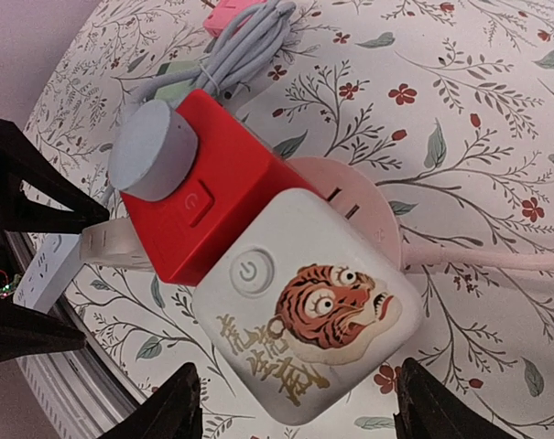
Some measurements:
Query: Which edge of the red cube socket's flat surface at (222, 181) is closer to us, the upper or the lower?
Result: the lower edge
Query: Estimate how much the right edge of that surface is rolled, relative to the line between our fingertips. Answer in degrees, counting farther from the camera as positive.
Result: -22
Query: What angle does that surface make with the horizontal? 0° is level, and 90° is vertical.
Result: 3 degrees
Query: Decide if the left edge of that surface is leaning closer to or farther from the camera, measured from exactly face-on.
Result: farther from the camera
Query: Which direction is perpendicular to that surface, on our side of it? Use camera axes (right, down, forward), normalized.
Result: x=-0.43, y=-0.21, z=-0.88
